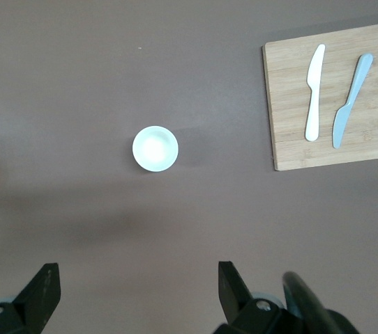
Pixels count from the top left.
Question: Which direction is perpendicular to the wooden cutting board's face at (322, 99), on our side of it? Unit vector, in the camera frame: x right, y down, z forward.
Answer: [0.07, 0.09, -0.99]

